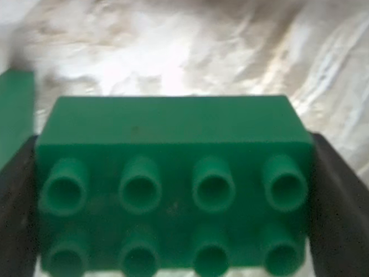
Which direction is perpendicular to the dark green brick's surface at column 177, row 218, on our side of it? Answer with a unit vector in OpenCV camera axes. (0.10, 0.51, -0.85)
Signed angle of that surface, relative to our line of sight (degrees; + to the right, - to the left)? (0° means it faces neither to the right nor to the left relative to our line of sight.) 6
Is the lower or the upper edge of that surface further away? Lower.
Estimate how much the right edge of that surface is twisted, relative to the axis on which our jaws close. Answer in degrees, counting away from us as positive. 5
